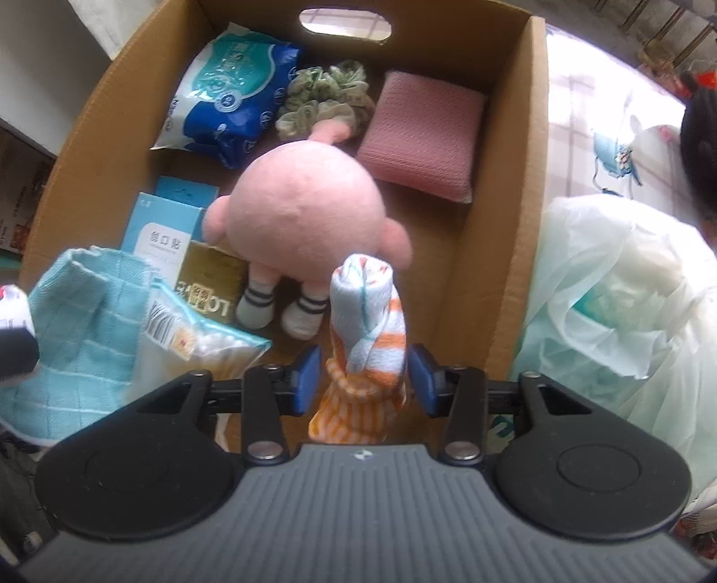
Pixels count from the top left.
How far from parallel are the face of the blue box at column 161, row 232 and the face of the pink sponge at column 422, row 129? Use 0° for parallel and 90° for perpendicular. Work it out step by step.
Normal (right, down, forward): (0.01, -0.06, -1.00)
Other normal: (-0.12, -0.15, -0.98)
Result: 9 degrees
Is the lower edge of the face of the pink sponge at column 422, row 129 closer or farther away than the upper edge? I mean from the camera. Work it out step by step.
Normal (right, down, forward): (-0.12, -0.15, -0.98)
Result: closer
